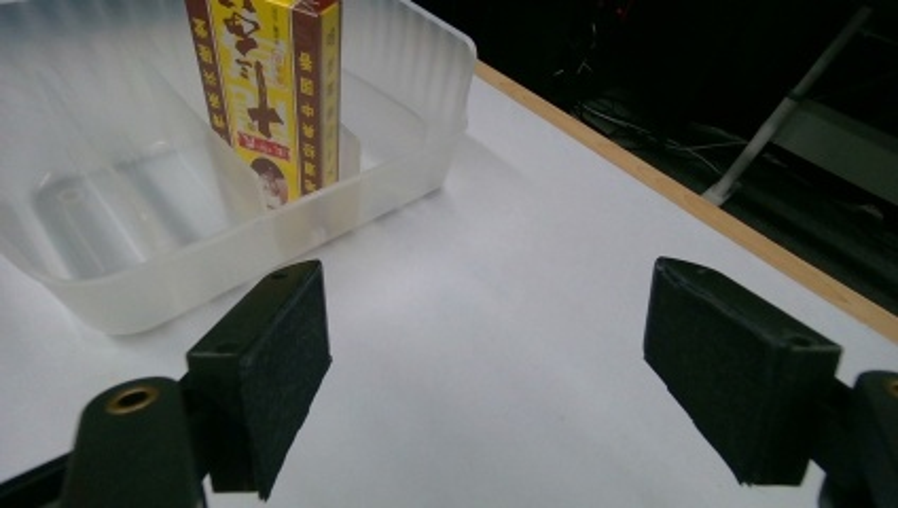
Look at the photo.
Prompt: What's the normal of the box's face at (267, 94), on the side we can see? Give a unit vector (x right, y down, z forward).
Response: [-0.26, 0.65, -0.72]

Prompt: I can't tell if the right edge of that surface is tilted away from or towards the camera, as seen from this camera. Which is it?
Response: Towards

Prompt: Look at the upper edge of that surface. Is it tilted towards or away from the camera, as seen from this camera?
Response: Towards

